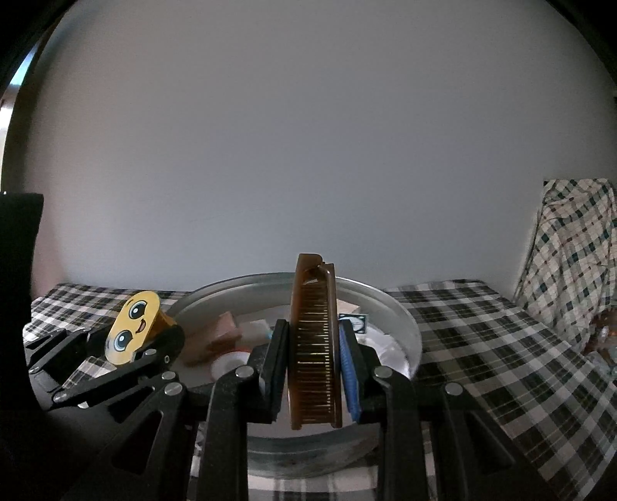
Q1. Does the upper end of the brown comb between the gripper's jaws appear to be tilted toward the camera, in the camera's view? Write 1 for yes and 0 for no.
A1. 0

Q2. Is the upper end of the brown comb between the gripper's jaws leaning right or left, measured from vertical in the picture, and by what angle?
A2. 0 degrees.

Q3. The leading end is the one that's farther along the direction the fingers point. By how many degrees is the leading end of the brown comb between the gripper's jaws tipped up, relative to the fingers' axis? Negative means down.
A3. 38

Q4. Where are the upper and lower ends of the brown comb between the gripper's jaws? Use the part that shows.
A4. column 314, row 253 and column 313, row 429

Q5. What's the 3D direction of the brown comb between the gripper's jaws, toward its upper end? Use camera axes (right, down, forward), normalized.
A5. (0.02, -0.76, 0.65)

